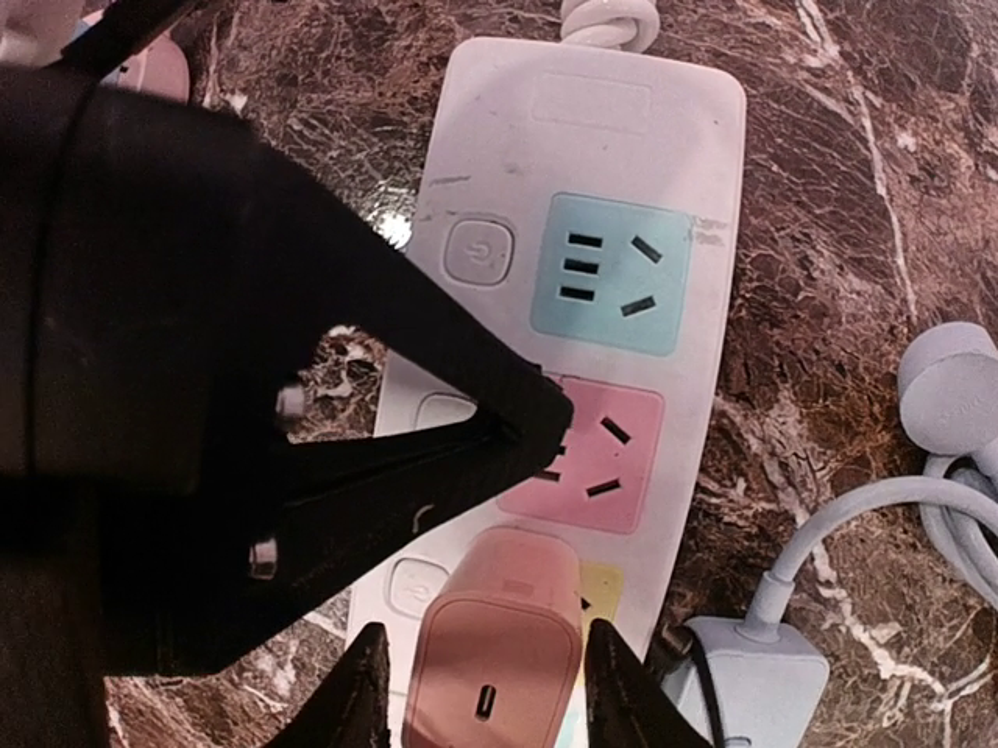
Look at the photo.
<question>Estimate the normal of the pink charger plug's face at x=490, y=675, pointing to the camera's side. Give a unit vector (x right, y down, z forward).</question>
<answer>(-0.16, -0.04, -0.99)</answer>
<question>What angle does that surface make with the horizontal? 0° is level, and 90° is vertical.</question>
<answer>3 degrees.</answer>
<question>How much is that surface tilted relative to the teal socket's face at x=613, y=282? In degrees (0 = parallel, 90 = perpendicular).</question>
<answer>3 degrees.</answer>
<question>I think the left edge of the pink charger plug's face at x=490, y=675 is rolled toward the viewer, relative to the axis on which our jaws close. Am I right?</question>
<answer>Nope.</answer>
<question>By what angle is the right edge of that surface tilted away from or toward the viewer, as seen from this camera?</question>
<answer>Toward by 12 degrees.</answer>
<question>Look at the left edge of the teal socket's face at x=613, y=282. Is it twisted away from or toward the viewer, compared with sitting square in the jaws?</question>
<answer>Away.</answer>
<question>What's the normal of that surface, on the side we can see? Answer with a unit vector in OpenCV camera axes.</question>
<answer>(-0.13, 0.01, -0.99)</answer>
